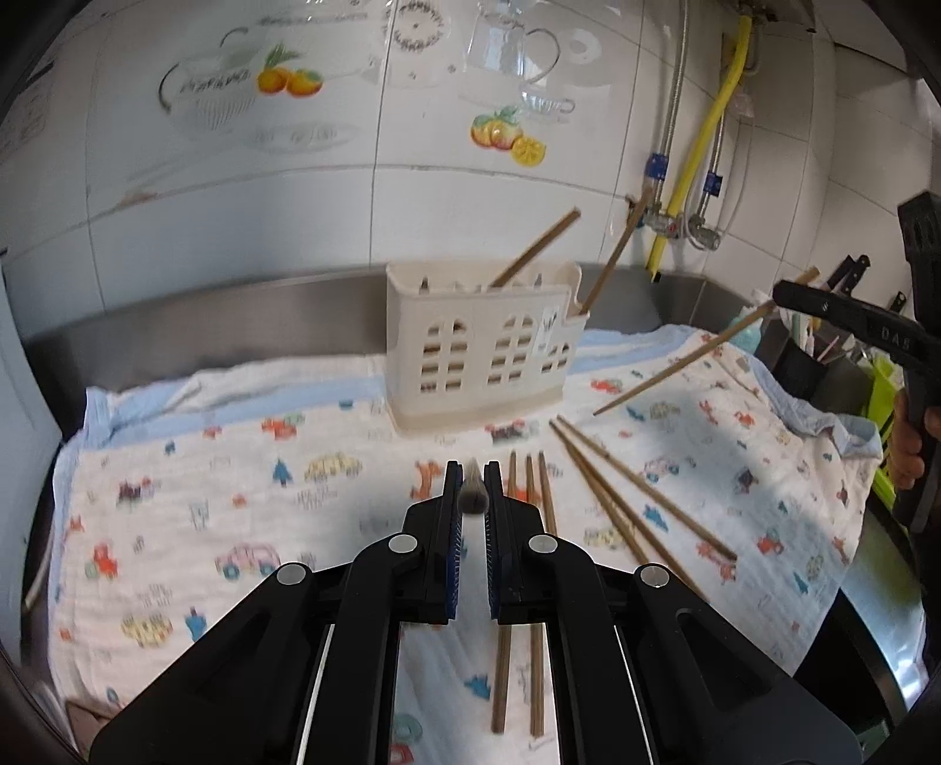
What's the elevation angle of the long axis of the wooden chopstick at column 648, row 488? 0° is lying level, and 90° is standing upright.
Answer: 1°
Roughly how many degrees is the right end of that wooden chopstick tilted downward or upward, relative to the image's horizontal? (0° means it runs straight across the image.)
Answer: 38° down
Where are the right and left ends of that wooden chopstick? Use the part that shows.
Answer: column 736, row 560 and column 556, row 417
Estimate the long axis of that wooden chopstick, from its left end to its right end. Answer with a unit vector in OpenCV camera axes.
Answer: (0.64, 0.53, -0.56)
